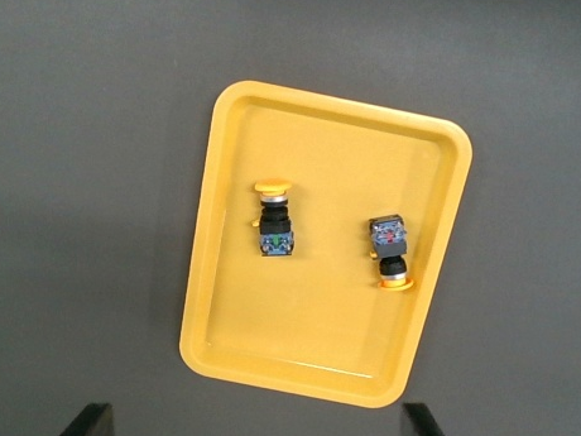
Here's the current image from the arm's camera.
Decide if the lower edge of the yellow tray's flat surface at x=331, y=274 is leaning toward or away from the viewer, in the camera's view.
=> away from the viewer
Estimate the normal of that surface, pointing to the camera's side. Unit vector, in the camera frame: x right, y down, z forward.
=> [-0.02, 0.20, -0.98]
